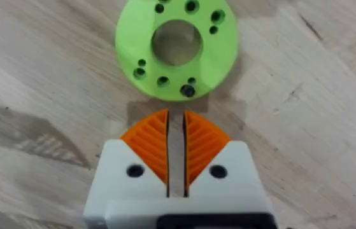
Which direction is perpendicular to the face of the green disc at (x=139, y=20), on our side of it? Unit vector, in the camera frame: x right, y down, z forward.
[0.02, 0.45, -0.89]
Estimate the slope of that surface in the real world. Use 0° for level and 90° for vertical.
1°.
